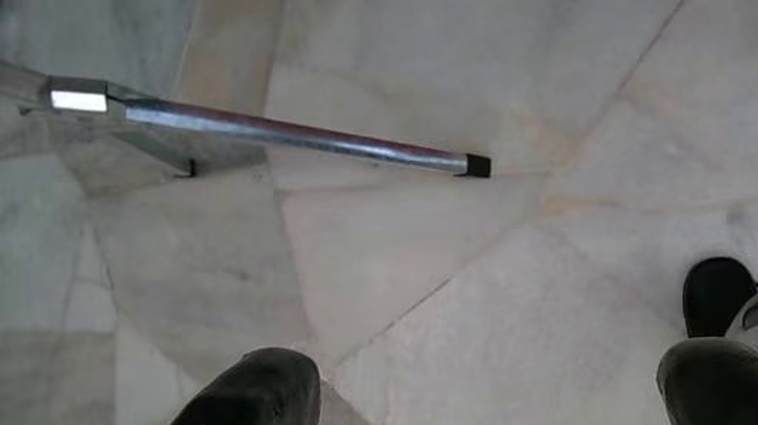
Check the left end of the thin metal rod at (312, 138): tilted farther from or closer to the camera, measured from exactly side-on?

Closer.

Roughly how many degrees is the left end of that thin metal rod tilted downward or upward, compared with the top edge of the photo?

Up by 9°.

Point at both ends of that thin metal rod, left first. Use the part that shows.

(121, 107) and (475, 165)

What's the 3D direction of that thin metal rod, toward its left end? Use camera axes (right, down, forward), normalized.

[-0.84, -0.06, -0.53]

